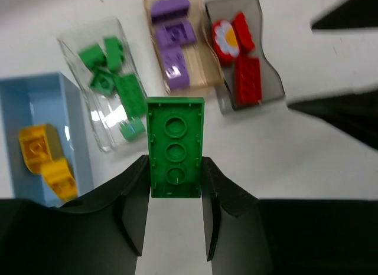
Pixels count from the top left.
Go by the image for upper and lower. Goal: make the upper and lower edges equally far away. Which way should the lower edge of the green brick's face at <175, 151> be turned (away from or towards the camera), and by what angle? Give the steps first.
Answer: Normal (right, down, forward): x=0.03, y=0.31, z=-0.95
Result: Turn it 21 degrees towards the camera.
